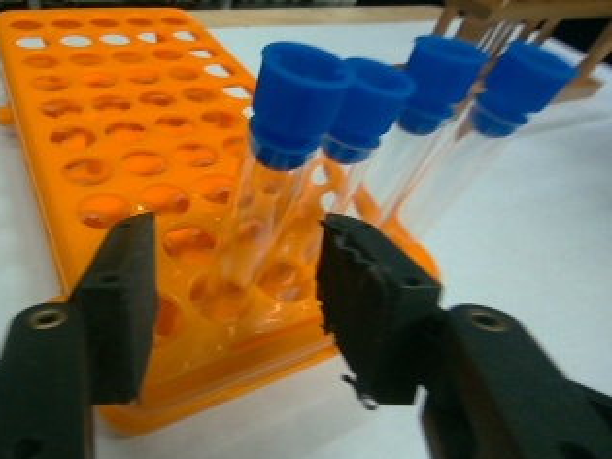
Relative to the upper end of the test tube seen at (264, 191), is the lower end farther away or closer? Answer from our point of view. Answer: farther away
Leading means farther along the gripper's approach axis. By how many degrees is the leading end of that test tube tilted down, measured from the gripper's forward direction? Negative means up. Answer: 53
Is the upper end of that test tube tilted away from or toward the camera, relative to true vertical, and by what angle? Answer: 8° toward the camera
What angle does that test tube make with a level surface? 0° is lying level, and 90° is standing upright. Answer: 82°
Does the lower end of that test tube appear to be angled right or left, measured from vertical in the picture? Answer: left
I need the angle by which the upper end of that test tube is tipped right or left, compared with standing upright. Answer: 1° right
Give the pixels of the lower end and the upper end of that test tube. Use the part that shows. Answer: (218, 322) and (314, 48)
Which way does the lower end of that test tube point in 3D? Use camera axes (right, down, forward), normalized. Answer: [-0.30, 0.59, 0.75]
